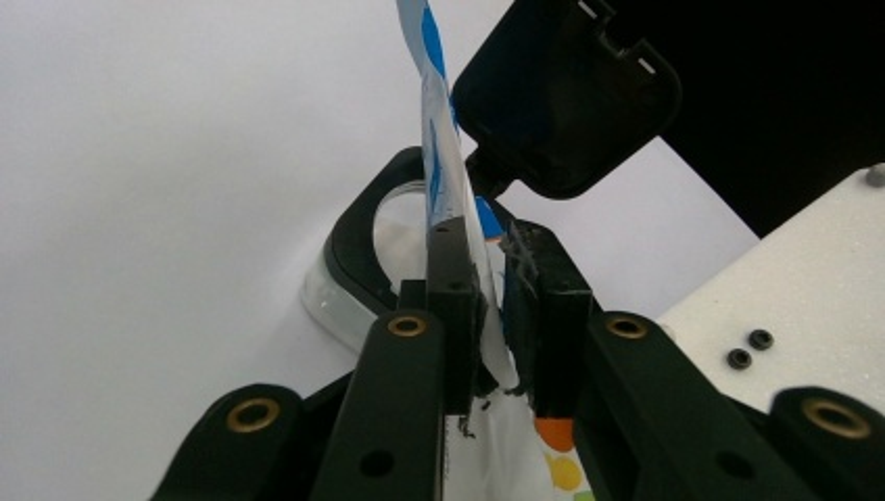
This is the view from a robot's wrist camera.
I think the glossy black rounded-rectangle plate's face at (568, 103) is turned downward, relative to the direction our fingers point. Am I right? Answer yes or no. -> Yes.
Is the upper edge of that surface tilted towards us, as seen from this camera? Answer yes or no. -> Yes.
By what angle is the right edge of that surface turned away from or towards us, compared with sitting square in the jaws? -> 21° towards us.
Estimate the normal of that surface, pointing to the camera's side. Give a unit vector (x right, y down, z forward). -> (-0.36, 0.57, -0.74)
